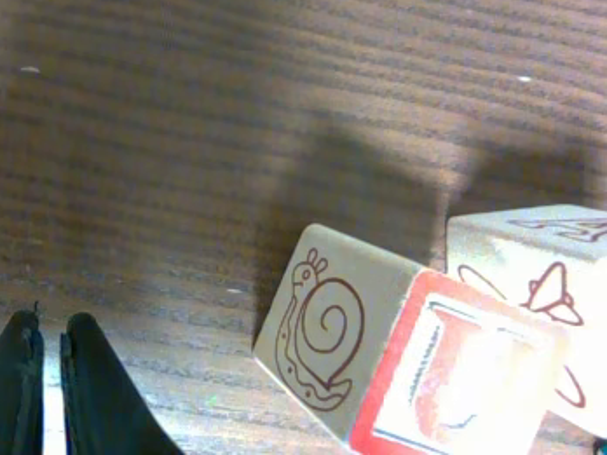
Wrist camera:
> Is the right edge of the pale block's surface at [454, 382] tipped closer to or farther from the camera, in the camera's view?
Farther.
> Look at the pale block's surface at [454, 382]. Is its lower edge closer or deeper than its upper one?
Deeper.
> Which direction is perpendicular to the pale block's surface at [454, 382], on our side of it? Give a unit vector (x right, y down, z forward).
[0.51, 0.19, -0.84]
